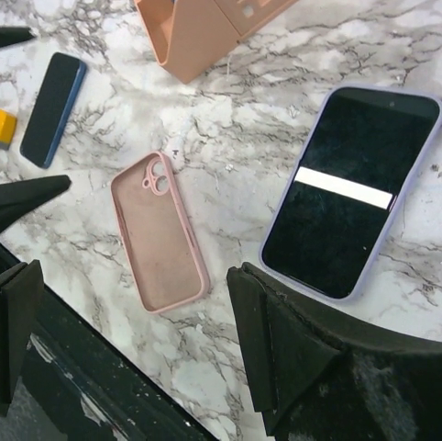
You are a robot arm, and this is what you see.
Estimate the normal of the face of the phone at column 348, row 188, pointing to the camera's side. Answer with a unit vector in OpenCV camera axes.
x=-0.44, y=-0.11, z=-0.89
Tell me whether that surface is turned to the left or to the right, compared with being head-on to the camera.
left
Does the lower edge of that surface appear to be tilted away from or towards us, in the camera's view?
towards
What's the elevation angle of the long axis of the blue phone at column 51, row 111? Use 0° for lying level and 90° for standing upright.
2 deg
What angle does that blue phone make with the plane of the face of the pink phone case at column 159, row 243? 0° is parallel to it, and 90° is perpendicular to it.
1 deg
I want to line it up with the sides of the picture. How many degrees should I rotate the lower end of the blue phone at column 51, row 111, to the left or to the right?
turn it 20 deg right
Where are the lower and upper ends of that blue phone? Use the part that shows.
column 33, row 164 and column 71, row 56
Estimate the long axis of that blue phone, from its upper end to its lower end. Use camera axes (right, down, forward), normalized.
x=-0.43, y=0.89, z=0.13
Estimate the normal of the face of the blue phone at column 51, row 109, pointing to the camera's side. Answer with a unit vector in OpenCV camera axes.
x=-0.45, y=-0.08, z=-0.89
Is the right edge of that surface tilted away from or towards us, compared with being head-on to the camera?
towards
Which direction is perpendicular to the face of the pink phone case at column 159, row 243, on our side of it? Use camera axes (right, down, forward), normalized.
x=-0.43, y=-0.09, z=-0.90
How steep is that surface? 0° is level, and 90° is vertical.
1 deg
